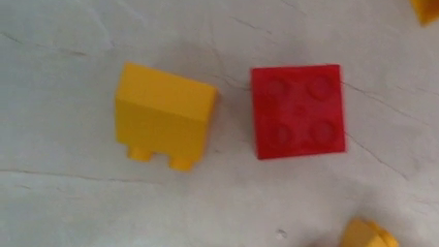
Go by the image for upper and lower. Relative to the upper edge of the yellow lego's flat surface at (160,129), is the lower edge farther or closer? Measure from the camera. farther
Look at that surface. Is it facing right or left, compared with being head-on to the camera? left
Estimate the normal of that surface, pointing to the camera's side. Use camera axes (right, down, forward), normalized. (-0.23, 0.64, -0.74)
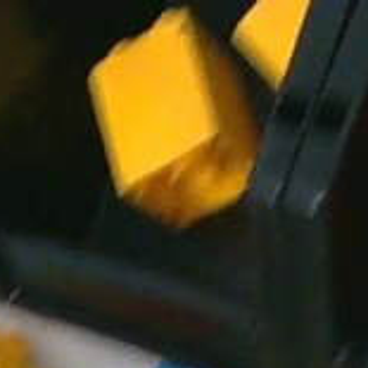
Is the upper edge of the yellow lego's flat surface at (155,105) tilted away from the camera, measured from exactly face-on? yes
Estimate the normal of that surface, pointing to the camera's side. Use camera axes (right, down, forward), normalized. (-0.46, -0.38, -0.80)
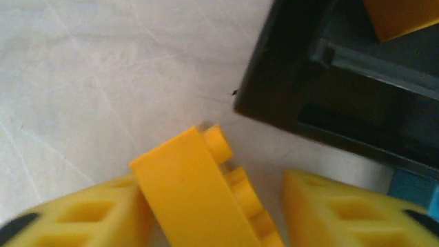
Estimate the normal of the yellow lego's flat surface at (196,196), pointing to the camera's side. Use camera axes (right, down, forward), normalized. (-0.03, 0.04, -1.00)
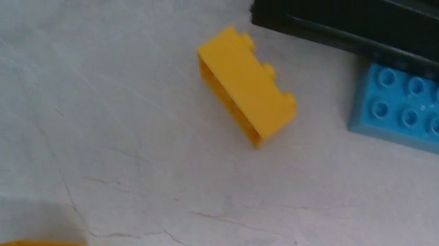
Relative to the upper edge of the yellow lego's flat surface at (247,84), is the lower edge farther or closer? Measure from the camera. closer
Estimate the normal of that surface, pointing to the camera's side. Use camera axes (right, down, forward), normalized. (-0.03, -0.20, -0.98)
